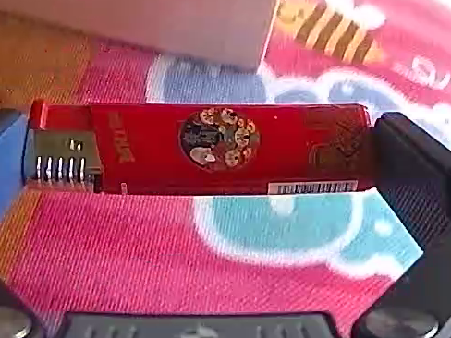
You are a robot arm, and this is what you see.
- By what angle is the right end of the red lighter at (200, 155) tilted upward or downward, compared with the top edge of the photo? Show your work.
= Ends: right (374, 154); left (26, 147)
Result: down by 1 degree
